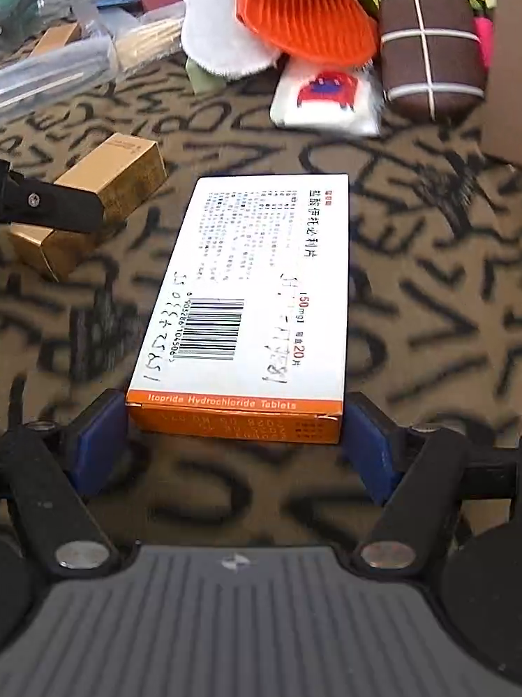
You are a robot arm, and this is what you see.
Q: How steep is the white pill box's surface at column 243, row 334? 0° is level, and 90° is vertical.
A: 1°
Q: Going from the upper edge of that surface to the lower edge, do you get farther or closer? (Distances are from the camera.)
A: Closer
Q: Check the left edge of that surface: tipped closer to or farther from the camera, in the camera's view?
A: Farther
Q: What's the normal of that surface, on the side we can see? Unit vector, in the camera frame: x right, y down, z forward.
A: [-0.10, -0.60, -0.79]
